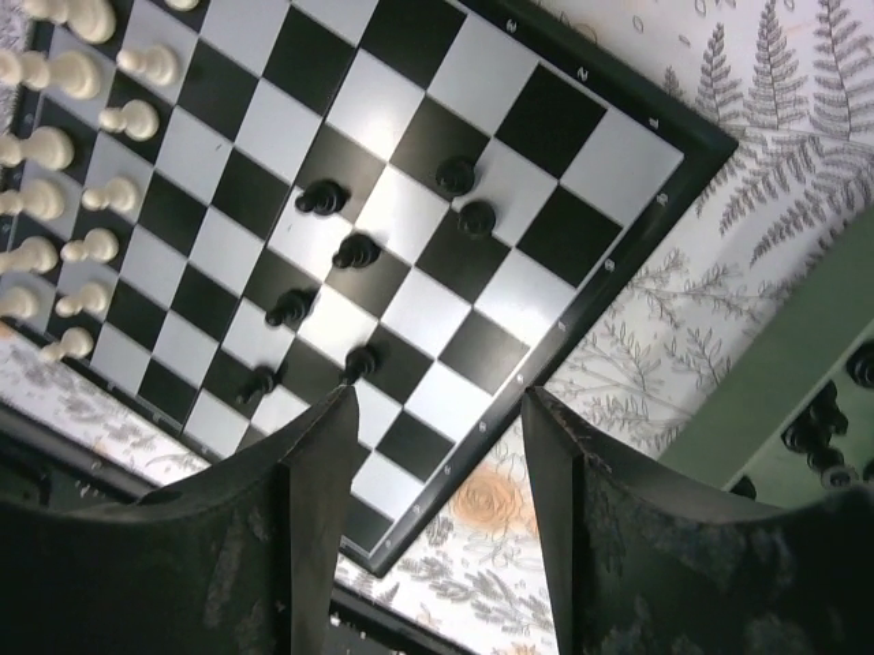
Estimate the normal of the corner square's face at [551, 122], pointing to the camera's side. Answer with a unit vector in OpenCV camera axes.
x=-0.24, y=0.33, z=-0.91
